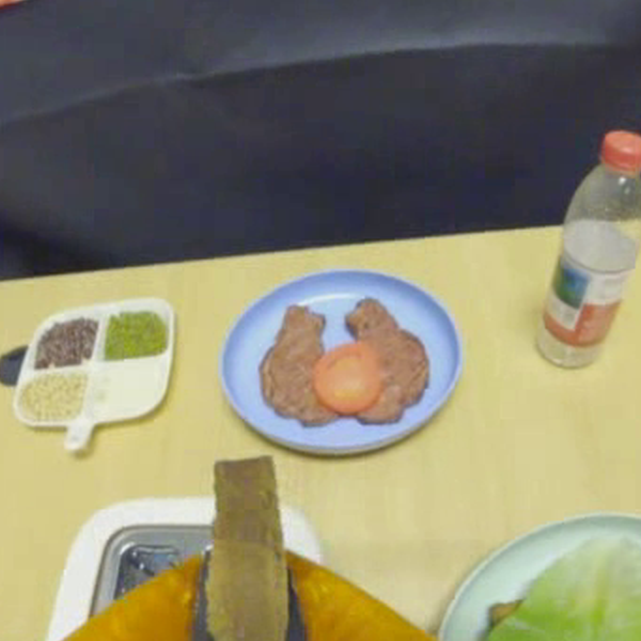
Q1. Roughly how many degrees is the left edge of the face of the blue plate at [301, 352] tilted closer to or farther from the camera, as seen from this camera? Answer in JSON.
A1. {"direction": "farther", "degrees": 8}

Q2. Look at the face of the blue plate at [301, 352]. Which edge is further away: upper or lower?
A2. The upper edge

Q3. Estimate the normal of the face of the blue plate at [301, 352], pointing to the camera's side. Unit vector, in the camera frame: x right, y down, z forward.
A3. [-0.08, -0.65, -0.76]

